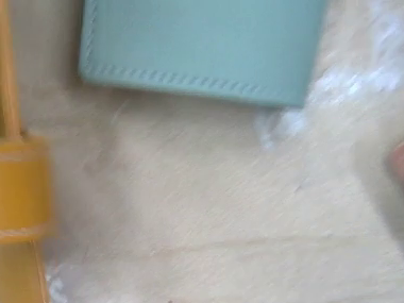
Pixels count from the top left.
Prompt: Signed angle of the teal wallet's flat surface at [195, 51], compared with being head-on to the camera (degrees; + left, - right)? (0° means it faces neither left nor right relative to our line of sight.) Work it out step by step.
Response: Normal (right, down, forward): (0.20, 0.07, -0.98)
Result: -10

